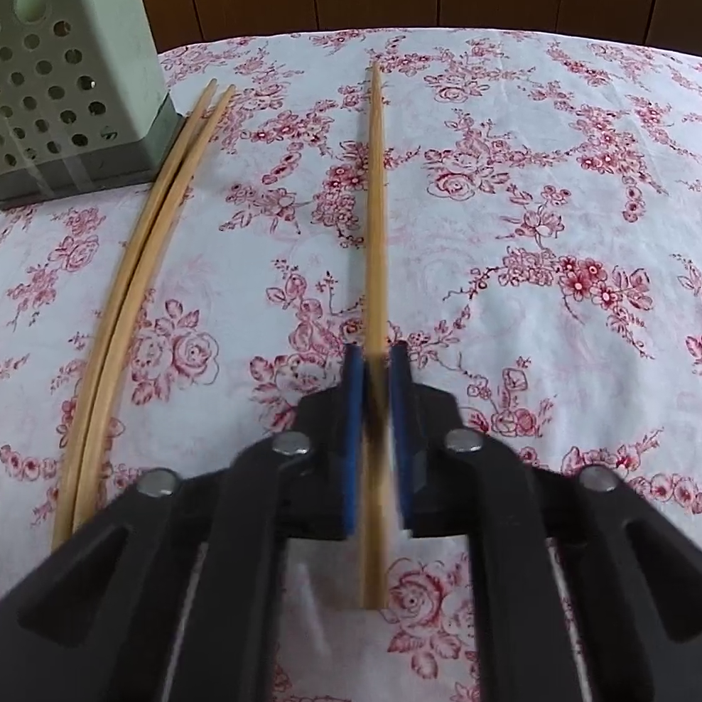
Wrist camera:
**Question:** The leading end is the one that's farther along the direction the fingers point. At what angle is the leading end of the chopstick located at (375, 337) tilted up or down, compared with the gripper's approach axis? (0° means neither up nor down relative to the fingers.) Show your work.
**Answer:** Ends: upper (376, 61); lower (375, 609)
Axis, lower to upper (right, down, forward): [0.03, -0.89, 0.45]
Fingers: [0.05, -0.46, 0.88]
Result: Up by 36 degrees.

